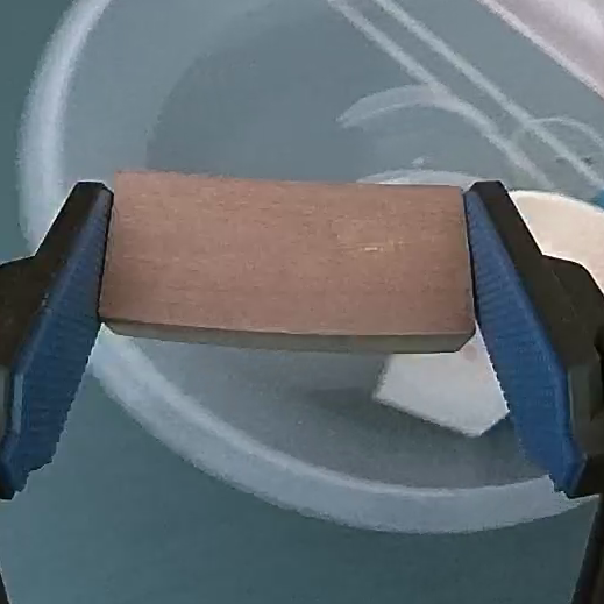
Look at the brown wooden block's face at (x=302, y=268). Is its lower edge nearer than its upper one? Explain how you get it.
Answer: Normal (right, down, forward): x=0.03, y=-0.20, z=-0.98
Result: Yes
